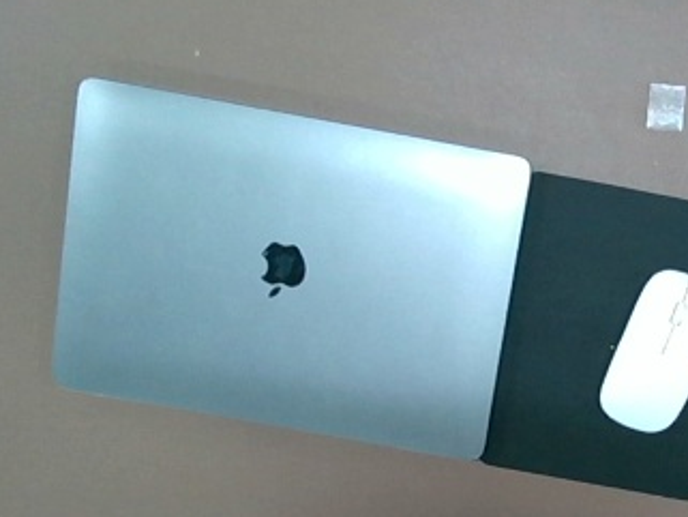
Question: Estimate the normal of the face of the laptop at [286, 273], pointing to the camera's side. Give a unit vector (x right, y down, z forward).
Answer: x=-0.25, y=0.07, z=-0.97

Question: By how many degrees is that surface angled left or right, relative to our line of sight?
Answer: 18° left

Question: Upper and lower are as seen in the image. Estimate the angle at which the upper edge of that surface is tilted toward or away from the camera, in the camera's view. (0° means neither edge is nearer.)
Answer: 5° toward

